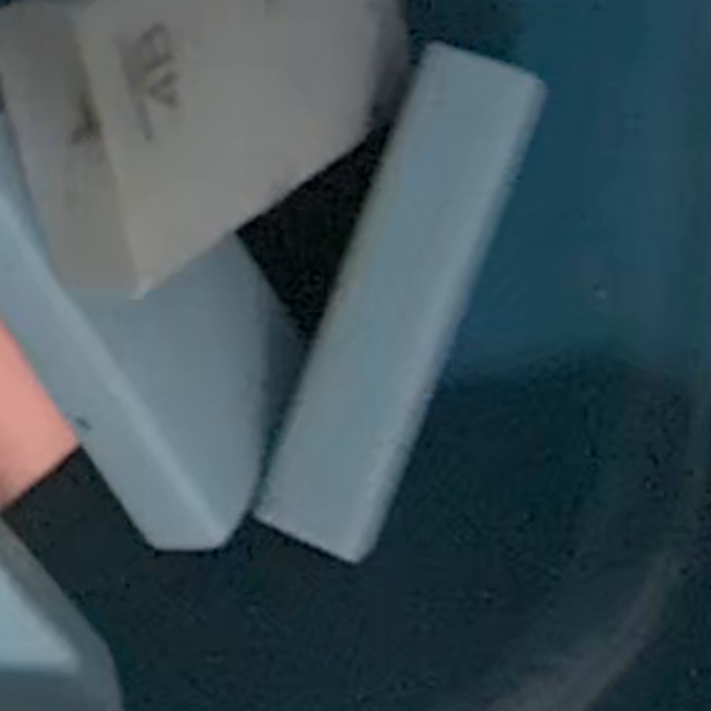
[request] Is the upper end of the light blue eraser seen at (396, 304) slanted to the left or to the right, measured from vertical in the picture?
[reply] to the right
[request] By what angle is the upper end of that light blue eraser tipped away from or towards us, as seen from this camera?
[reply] 4° towards us
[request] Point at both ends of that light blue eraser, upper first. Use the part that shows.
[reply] (488, 58) and (306, 543)
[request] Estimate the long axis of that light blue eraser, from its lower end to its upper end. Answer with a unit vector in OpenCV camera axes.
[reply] (0.35, -0.93, -0.09)
